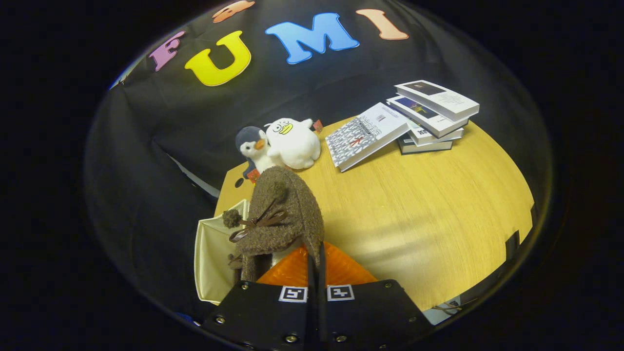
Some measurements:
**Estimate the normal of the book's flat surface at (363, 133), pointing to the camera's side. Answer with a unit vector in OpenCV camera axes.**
(-0.66, -0.46, -0.59)

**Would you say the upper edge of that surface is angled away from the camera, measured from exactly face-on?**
Yes.

